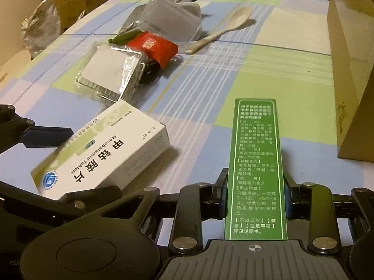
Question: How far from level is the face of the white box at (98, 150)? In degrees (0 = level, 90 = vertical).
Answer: 4°

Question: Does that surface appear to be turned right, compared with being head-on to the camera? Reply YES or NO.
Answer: NO

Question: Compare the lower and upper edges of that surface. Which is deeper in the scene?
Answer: Upper

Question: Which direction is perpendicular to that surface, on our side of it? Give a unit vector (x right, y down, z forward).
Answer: (-0.13, -0.65, -0.75)

